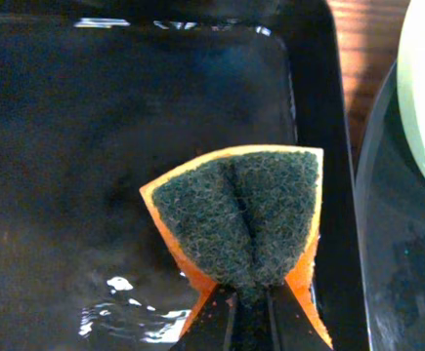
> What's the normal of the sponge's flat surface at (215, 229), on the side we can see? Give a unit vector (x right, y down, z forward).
(-0.07, -0.12, -0.99)
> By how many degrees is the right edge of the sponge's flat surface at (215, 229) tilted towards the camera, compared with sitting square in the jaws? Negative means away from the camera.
-3
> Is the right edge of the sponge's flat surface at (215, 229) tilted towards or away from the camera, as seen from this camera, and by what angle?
3 degrees towards the camera
